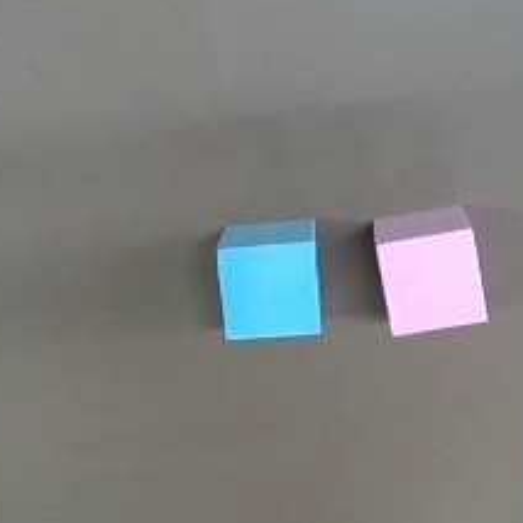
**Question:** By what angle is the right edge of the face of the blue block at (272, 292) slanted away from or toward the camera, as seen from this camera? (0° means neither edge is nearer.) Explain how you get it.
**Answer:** Normal (right, down, forward): (-0.11, 0.29, -0.95)
Result: 6° toward

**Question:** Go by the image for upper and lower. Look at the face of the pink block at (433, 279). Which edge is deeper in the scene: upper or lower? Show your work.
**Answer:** Normal (right, down, forward): (-0.11, 0.27, -0.96)
Result: lower

